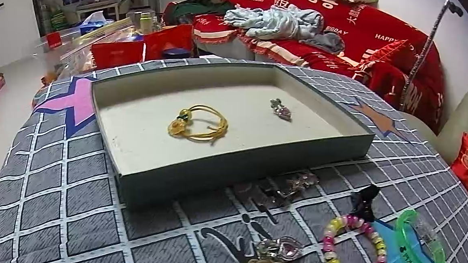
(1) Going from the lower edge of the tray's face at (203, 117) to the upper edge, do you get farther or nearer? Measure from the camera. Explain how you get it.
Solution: Normal (right, down, forward): [0.14, -0.84, -0.52]
Result: farther
